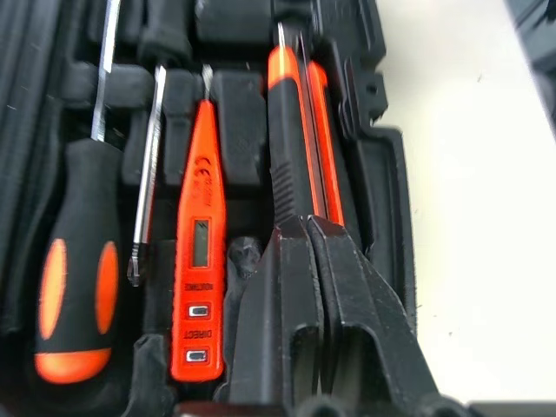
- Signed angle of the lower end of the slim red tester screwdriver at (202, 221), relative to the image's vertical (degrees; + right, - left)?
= -2
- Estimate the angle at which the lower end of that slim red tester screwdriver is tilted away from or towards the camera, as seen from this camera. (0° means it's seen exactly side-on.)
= Towards the camera by 21°.
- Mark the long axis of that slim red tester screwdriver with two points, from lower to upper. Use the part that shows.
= (196, 381) and (208, 66)
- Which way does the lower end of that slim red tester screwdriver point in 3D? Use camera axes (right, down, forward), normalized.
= x=0.03, y=0.94, z=-0.34
